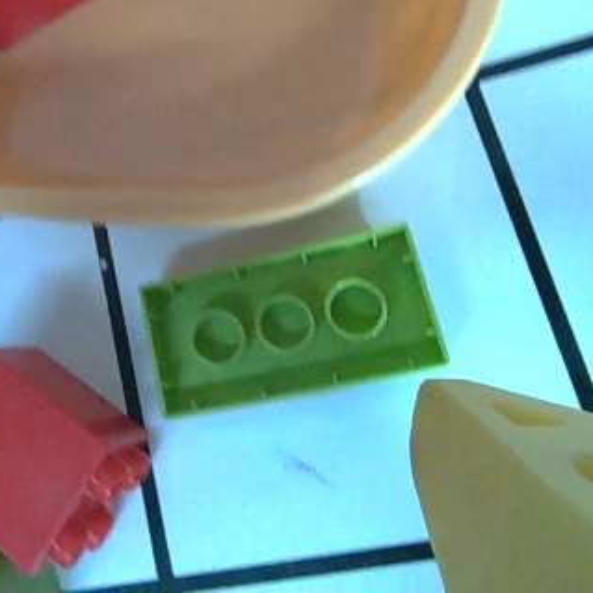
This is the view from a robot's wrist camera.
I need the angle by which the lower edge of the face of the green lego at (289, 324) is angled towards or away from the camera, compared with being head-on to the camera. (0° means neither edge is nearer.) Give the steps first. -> Normal (right, down, forward): x=-0.14, y=-0.06, z=-0.99
Result: towards the camera by 1 degree
